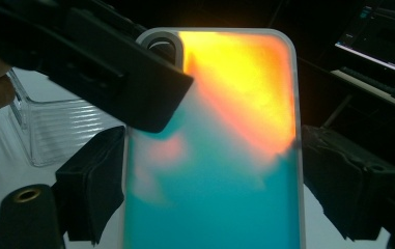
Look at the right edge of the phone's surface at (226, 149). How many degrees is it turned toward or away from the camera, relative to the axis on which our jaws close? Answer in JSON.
{"direction": "toward", "degrees": 2}

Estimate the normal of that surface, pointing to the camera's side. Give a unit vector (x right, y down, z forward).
x=0.01, y=-0.07, z=-1.00

